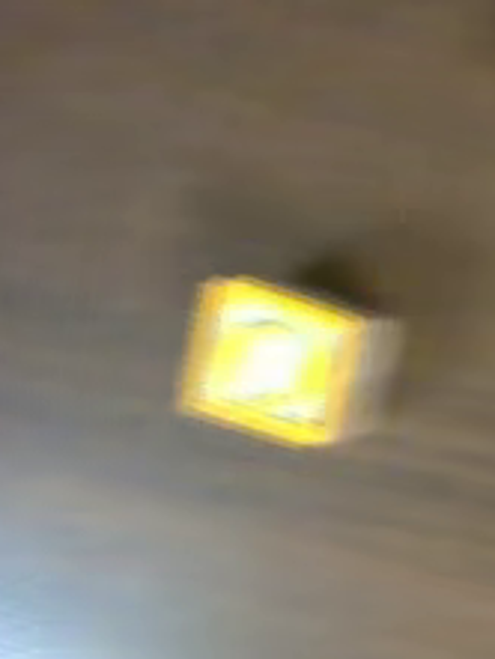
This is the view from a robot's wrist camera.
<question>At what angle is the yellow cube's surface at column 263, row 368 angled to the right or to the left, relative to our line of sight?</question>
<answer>23° left</answer>
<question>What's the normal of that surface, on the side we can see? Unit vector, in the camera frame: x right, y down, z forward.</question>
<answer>[-0.40, 0.03, -0.92]</answer>
